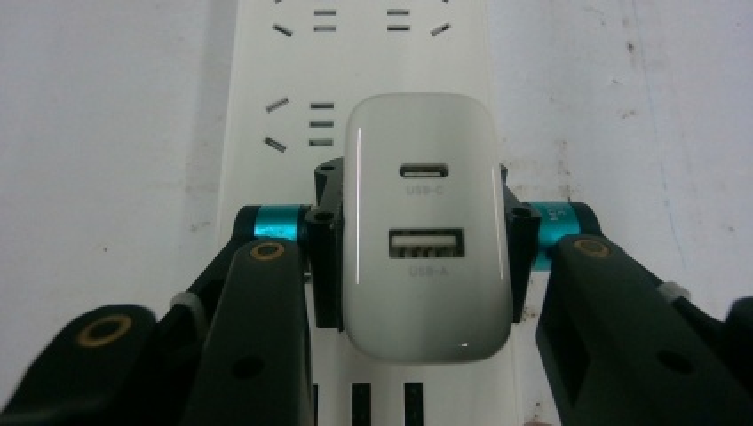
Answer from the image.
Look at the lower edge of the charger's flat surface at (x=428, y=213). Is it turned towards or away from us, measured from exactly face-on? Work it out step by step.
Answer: Normal (right, down, forward): [-0.04, -0.27, -0.96]
Result: Towards.
